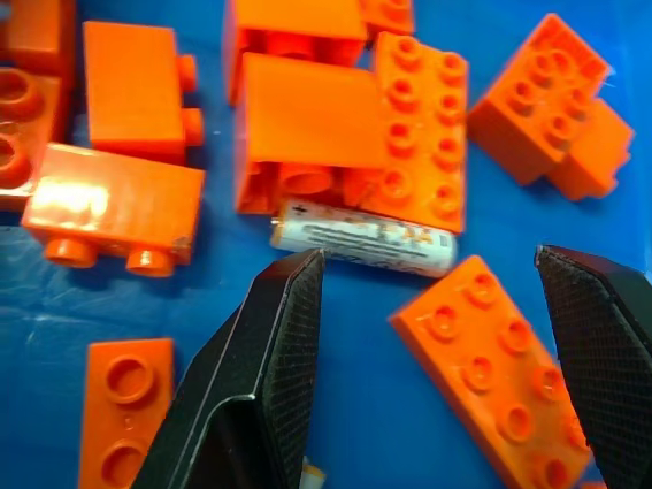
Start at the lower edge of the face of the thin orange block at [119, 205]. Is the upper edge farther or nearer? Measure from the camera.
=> Farther
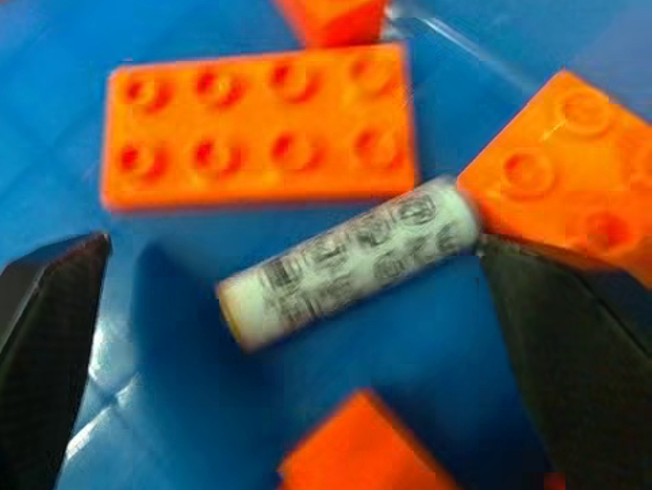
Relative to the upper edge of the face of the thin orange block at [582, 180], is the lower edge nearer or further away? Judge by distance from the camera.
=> Nearer
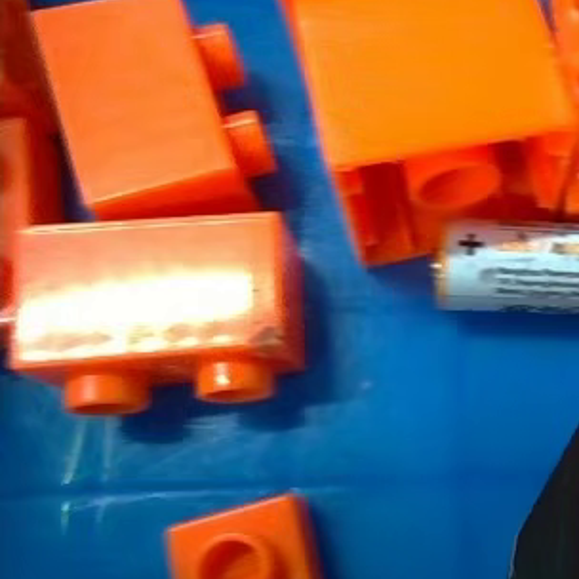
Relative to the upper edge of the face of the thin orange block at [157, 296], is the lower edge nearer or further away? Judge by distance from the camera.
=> Nearer
